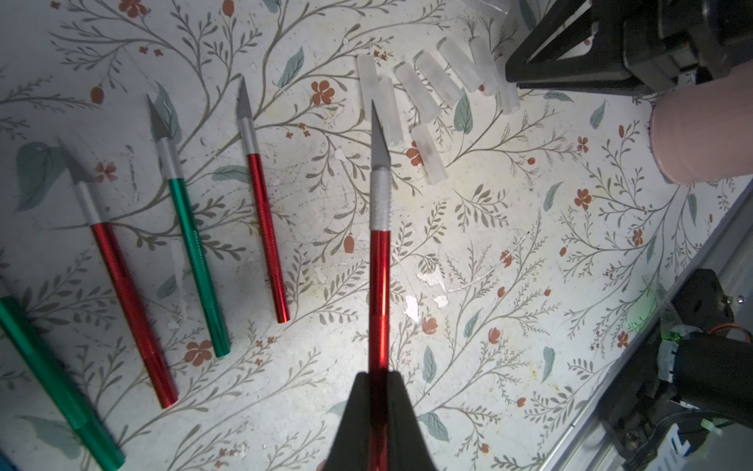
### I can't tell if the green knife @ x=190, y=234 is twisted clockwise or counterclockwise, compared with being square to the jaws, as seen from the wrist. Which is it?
counterclockwise

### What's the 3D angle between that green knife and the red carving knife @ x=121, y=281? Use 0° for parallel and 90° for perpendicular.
4°

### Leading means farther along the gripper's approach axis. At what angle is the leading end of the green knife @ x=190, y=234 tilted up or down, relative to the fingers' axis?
66° up

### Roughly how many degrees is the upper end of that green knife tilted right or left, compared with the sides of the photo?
16° left

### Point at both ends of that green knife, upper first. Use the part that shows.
x=152, y=96 and x=224, y=355

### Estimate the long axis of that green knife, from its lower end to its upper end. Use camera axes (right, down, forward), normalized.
x=-0.26, y=-0.96, z=-0.04

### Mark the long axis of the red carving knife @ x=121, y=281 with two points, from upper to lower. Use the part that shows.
x=65, y=141 and x=171, y=404

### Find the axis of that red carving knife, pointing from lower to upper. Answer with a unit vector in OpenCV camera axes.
x=-0.32, y=-0.94, z=-0.08

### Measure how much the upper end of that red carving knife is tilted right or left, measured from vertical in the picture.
22° left

